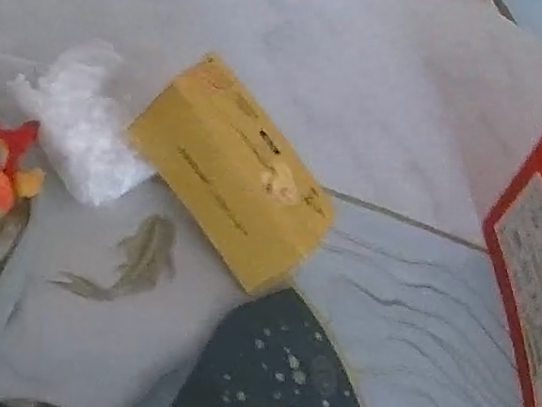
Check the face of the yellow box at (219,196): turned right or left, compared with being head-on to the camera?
left
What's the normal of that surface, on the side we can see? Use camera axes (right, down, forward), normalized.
(-0.39, 0.41, -0.82)
